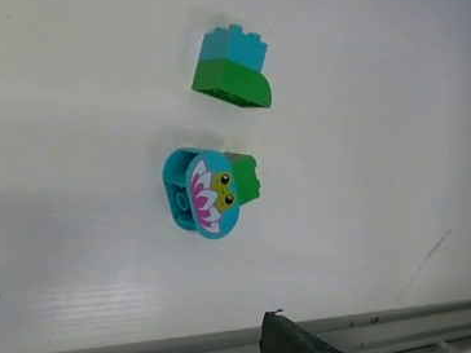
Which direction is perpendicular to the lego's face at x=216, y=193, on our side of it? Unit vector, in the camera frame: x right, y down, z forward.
(0.62, 0.11, -0.78)

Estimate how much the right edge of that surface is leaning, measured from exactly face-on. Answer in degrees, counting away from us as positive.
37

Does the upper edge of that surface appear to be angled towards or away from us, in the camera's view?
Towards us.

